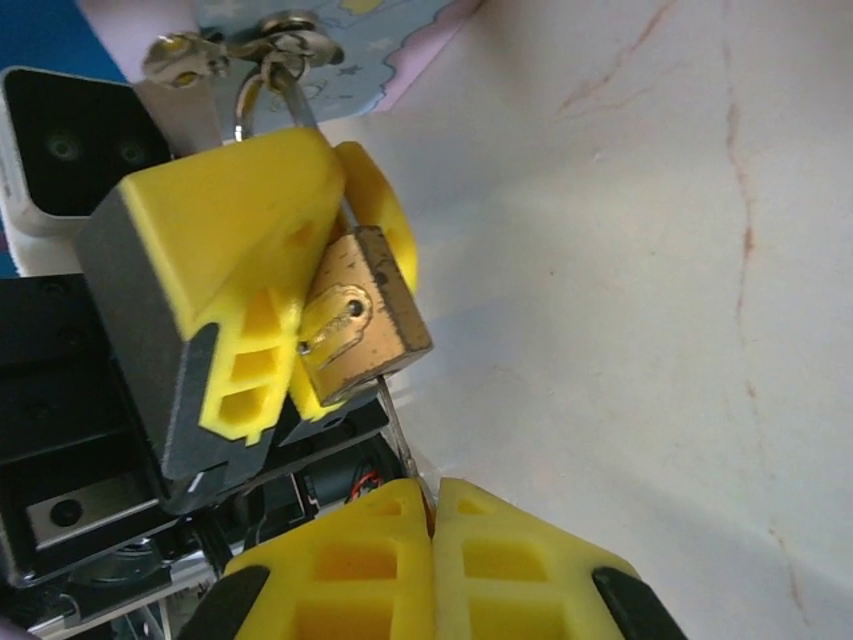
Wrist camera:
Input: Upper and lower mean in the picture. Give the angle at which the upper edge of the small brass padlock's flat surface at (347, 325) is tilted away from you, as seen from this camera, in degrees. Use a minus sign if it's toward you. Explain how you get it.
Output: Normal (right, down, forward): x=-0.56, y=0.16, z=-0.81
Result: -13
